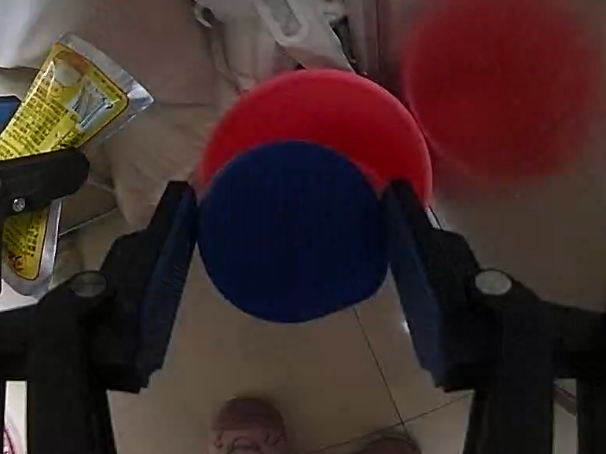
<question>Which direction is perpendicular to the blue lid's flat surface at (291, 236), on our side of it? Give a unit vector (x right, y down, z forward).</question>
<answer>x=0.06, y=0.16, z=-0.99</answer>
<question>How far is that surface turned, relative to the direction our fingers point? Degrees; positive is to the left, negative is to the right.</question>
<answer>-2</answer>
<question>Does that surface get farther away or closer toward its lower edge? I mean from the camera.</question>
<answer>farther away</answer>
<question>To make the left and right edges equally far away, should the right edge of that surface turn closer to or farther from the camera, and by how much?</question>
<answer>turn it closer to the camera by 2°</answer>
